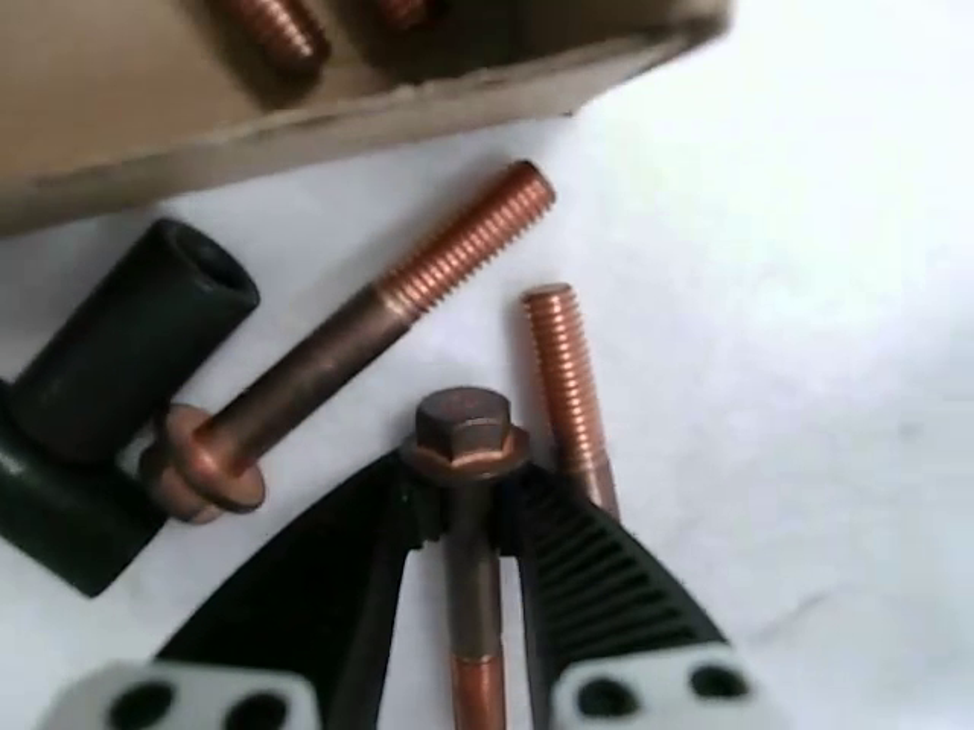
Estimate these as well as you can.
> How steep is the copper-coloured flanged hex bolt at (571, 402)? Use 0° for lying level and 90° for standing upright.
0°
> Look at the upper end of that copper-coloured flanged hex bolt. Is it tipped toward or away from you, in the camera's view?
toward me
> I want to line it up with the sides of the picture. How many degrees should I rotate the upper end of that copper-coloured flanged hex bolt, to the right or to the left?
turn it 12° to the right
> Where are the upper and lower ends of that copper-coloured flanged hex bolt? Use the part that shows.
(547, 286) and (597, 521)
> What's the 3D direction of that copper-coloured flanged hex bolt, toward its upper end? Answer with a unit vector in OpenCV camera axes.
(-0.22, -0.95, -0.23)
